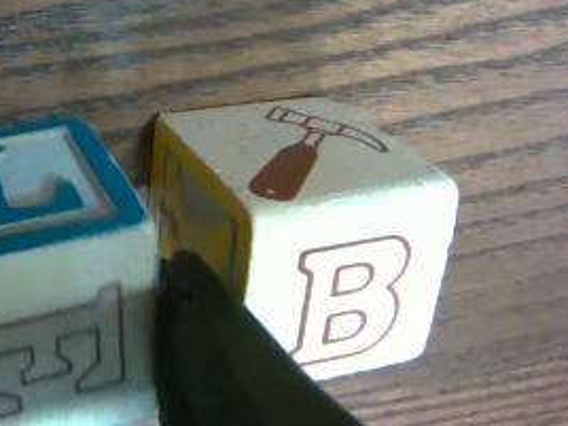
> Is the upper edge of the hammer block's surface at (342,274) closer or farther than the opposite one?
Closer.
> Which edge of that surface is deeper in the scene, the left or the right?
Right.
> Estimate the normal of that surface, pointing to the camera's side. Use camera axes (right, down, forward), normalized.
x=0.52, y=0.50, z=-0.69
